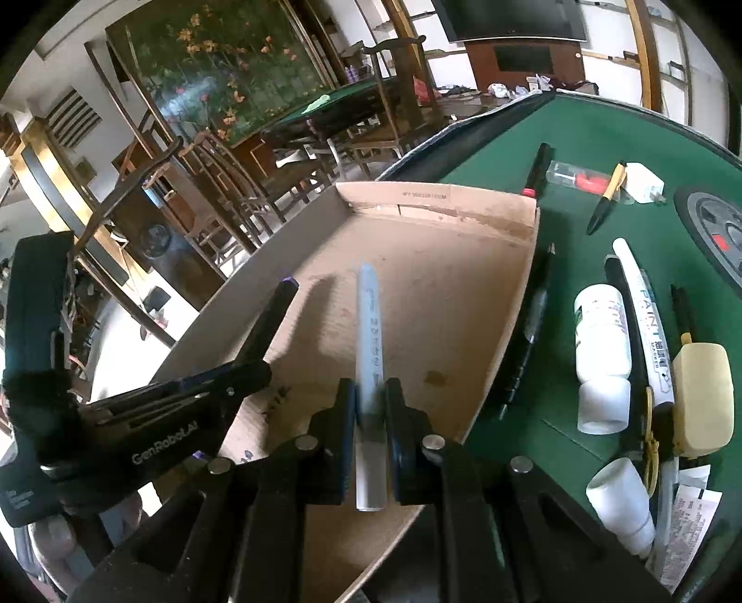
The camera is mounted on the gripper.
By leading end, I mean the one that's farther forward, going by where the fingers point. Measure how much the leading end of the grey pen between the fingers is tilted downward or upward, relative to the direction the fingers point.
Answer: upward by 35°
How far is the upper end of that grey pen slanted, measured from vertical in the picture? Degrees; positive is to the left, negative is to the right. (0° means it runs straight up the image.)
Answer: 1
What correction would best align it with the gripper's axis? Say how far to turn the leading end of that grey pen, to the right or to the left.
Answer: turn it to the right by 1°
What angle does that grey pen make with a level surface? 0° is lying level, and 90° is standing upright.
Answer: 3°
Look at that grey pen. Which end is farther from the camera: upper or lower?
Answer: the upper end
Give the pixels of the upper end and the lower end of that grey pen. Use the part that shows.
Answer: 368,264 and 372,511
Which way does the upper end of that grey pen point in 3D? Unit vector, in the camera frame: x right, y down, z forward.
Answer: [-0.02, -0.74, 0.68]
